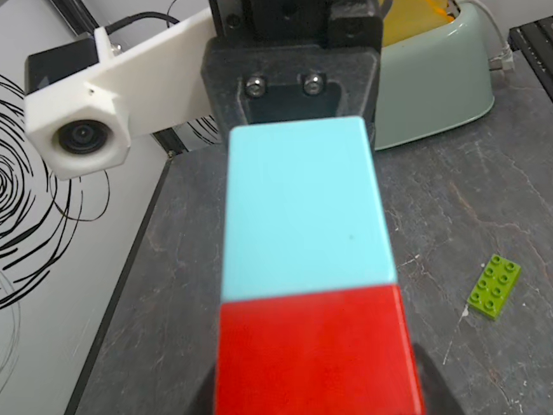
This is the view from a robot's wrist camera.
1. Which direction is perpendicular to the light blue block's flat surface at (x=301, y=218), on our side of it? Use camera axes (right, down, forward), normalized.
(-0.10, -0.50, -0.86)
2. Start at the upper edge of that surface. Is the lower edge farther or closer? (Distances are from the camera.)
closer
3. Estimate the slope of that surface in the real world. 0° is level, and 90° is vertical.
22°
